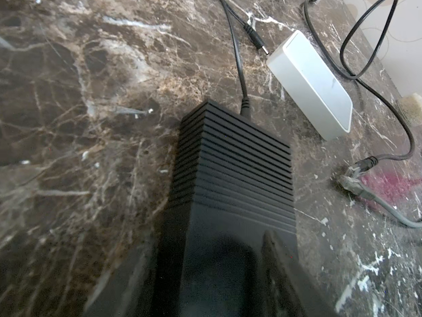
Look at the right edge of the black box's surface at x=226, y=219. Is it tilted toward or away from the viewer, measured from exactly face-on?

away from the viewer

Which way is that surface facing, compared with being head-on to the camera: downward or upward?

upward

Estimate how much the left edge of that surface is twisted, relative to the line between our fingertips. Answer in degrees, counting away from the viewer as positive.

-33

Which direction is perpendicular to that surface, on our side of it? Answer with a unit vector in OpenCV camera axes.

x=0.56, y=-0.30, z=-0.77

